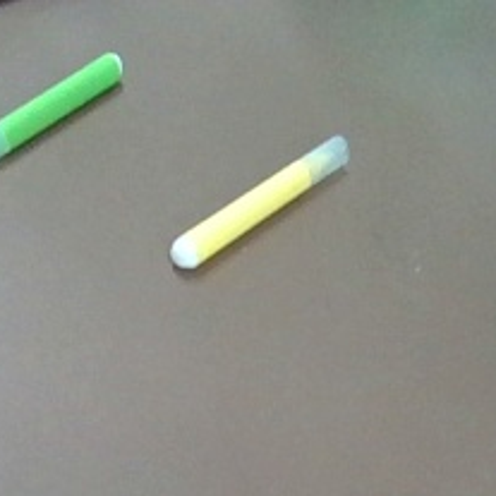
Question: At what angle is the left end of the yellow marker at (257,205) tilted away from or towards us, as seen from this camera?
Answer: towards by 46 degrees

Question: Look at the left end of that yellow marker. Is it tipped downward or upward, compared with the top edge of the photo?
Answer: down

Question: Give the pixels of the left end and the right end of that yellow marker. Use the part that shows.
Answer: (173,261) and (348,145)

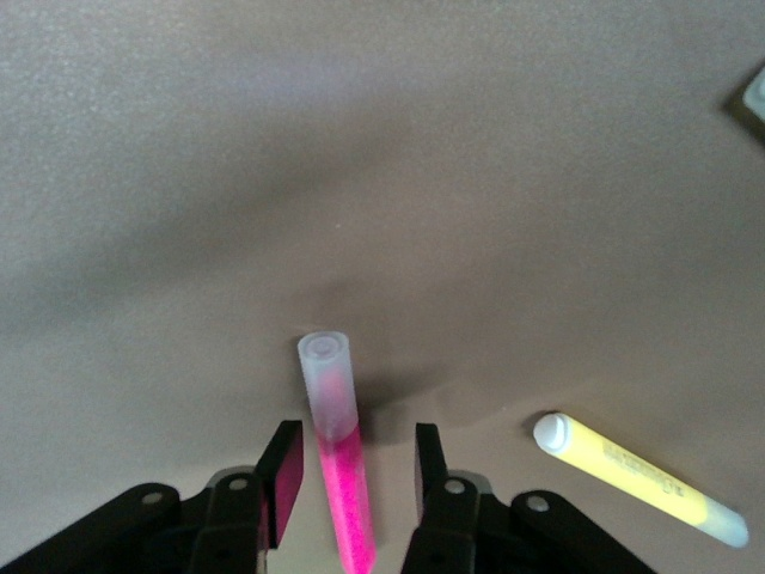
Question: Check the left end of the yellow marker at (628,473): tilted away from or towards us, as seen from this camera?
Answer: towards

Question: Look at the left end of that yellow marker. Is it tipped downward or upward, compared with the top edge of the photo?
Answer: up

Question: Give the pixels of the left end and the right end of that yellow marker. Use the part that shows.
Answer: (536,421) and (748,541)

